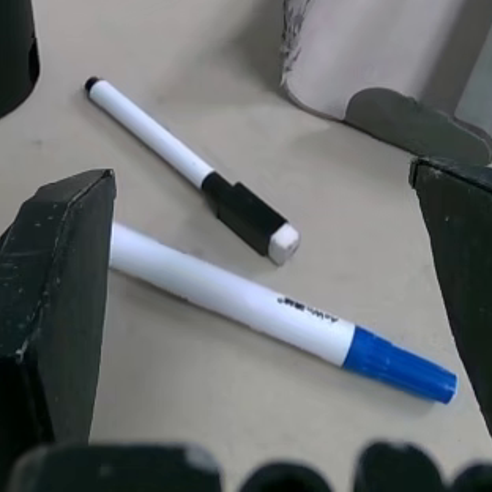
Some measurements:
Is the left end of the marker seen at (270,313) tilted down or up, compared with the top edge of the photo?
up
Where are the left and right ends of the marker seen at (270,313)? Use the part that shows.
(106,242) and (454,392)
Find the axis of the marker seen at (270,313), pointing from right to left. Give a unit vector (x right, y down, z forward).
(-0.93, -0.37, 0.07)
